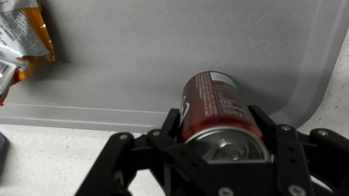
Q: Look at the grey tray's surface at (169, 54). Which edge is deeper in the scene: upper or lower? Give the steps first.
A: Normal (right, down, forward): [-0.09, 0.43, -0.90]
Result: lower
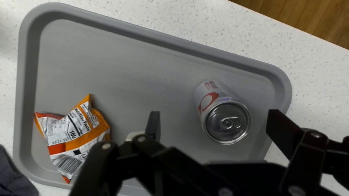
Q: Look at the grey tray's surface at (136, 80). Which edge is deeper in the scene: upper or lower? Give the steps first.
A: Normal (right, down, forward): [0.03, 0.31, -0.95]
Result: lower
